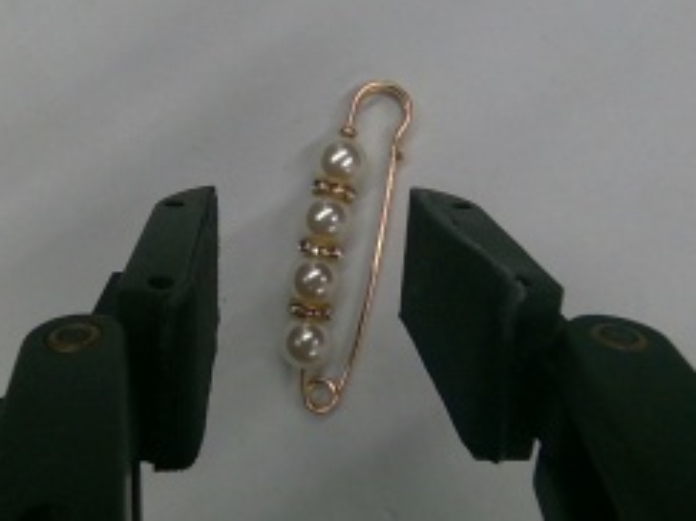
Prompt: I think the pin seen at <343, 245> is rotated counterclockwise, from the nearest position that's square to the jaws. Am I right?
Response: no

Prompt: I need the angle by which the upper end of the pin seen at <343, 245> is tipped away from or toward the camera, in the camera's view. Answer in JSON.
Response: {"direction": "away", "degrees": 6}

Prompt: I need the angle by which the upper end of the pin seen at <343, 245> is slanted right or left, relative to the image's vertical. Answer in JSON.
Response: {"direction": "right", "degrees": 13}

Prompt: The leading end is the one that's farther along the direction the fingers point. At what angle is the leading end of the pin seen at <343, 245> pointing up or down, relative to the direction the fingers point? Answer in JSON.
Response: {"direction": "up", "degrees": 68}

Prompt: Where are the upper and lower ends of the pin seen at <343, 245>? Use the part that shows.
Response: <382, 80> and <304, 410>

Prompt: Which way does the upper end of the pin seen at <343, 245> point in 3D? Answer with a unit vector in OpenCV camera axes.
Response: [0.23, -0.97, 0.07]

